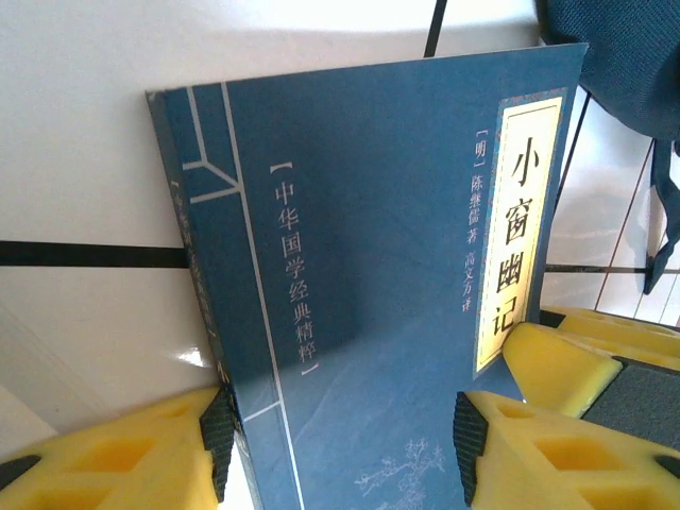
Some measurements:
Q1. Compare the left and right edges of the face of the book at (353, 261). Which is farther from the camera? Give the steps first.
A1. Normal (right, down, forward): x=0.62, y=0.30, z=-0.73
Result: Right

